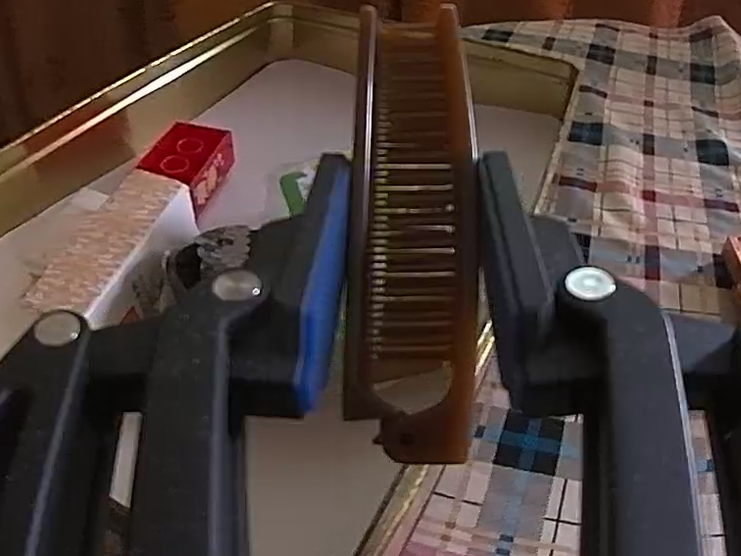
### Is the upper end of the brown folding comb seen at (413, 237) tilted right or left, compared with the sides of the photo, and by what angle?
0 degrees.

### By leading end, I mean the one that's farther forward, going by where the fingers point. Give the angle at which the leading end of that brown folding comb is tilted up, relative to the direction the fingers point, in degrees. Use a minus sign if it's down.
35

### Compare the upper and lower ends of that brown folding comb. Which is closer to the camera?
Lower.

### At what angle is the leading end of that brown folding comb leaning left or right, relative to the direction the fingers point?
1 degree right.

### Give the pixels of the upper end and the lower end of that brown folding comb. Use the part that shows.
(414, 5) and (411, 465)

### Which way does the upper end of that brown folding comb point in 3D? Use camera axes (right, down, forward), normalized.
x=0.04, y=-0.97, z=0.26

